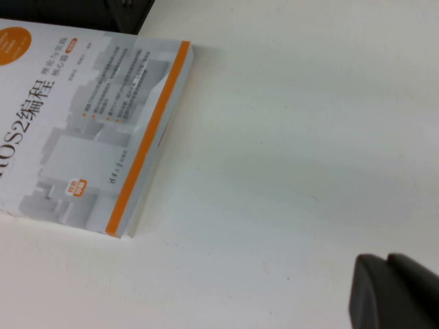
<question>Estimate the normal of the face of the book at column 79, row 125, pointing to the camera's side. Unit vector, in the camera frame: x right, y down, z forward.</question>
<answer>x=-0.12, y=-0.47, z=-0.88</answer>
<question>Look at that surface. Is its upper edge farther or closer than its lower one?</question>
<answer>farther</answer>
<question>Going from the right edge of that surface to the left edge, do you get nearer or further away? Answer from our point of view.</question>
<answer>further away</answer>
